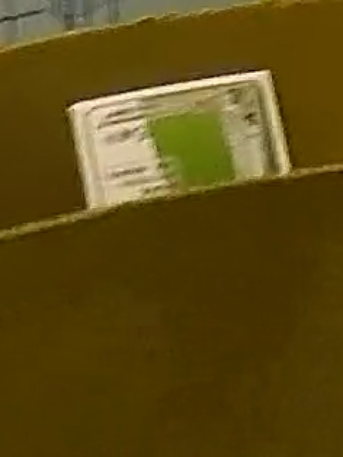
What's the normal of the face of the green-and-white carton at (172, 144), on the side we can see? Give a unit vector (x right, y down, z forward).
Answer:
[0.08, -0.29, -0.96]
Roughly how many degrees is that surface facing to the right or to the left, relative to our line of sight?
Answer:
right by 5 degrees
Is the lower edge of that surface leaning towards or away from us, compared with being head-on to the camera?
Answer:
towards
